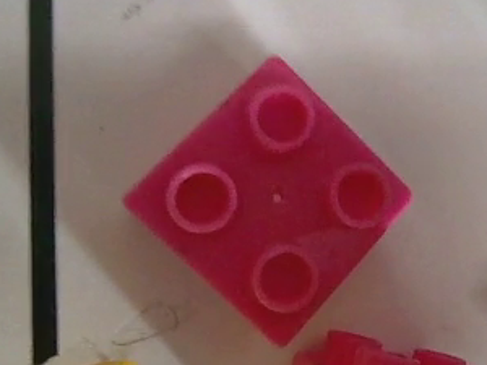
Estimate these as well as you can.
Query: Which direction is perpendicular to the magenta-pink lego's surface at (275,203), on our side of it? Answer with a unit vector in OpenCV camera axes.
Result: x=0.09, y=-0.01, z=-1.00
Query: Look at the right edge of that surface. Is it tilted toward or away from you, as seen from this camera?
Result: Away.
